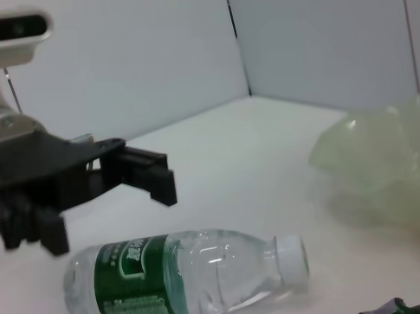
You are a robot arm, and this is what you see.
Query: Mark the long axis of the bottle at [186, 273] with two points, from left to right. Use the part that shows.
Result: [64, 281] and [307, 265]
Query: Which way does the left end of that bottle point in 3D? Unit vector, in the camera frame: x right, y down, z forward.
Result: [-0.99, 0.08, 0.06]
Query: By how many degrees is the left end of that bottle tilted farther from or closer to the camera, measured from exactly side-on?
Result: 7° farther
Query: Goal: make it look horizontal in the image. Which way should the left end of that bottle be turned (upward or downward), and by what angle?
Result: turn it 4° up
